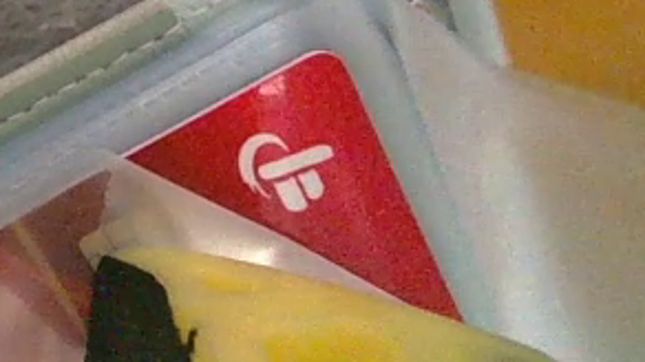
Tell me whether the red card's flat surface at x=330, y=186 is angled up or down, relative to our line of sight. Down.
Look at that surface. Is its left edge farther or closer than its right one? Closer.
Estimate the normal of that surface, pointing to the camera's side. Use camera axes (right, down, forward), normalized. (0.43, 0.48, -0.76)
